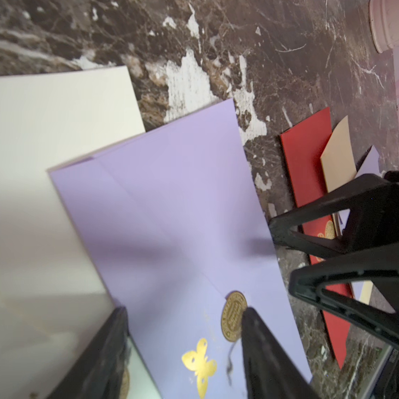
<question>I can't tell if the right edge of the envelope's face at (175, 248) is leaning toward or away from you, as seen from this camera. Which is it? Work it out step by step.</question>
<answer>Normal (right, down, forward): (0.68, -0.02, -0.73)
Result: Away from me</answer>
